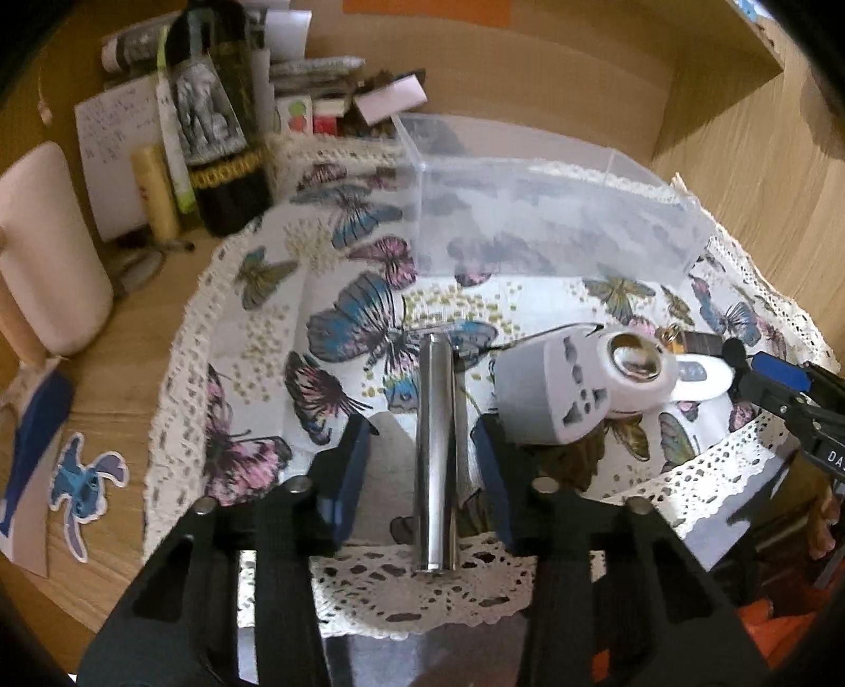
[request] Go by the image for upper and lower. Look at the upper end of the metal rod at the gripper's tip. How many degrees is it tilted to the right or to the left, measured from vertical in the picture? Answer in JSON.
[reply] {"direction": "none", "degrees": 0}
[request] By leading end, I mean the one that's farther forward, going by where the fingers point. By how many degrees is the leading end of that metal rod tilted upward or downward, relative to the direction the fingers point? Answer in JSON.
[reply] {"direction": "up", "degrees": 33}
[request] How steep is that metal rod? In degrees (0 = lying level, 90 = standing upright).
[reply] 1 degree
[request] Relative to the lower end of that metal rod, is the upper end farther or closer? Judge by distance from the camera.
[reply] farther
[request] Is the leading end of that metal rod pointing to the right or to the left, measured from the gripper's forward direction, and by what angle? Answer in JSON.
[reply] {"direction": "right", "degrees": 2}
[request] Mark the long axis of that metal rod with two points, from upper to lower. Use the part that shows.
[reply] column 436, row 334 and column 434, row 572
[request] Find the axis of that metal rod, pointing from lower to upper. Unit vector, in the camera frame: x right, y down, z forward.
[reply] (0.03, -0.75, 0.66)
